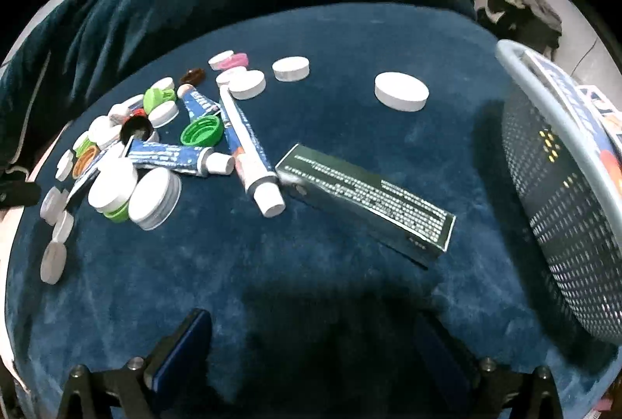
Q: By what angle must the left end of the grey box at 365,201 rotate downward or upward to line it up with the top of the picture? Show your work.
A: Ends: left 279,160; right 447,248
Result: Turn it 28 deg down.
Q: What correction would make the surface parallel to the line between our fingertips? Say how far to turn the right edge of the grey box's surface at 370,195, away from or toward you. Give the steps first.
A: Normal (right, down, forward): x=-0.10, y=-0.53, z=-0.84
Line between the fingertips: x=1.00, y=0.00, z=0.02
Result: Turn it 7 deg away from me.
